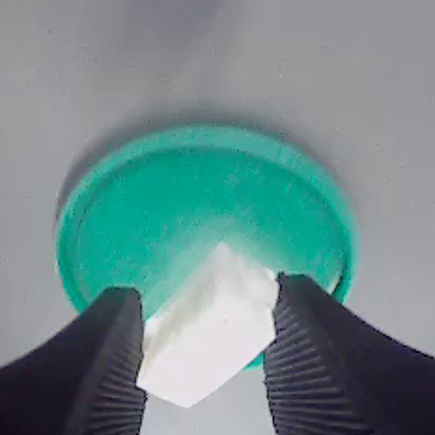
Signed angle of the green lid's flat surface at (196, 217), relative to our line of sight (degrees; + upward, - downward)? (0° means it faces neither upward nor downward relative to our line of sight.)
-17

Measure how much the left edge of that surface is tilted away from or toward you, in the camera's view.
2° away from me

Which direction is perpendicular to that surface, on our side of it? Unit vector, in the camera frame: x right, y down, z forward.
[0.00, 0.30, -0.95]

